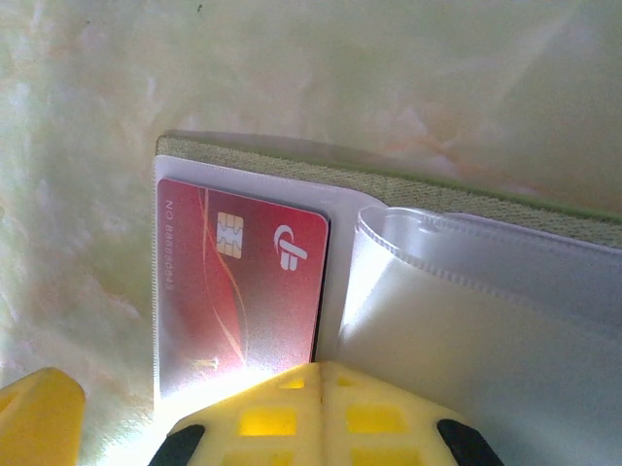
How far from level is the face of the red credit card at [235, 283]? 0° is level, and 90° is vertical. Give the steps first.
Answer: Normal (right, down, forward): (-0.50, 0.21, -0.84)
Up: (-0.51, 0.20, -0.84)
Result: 1°
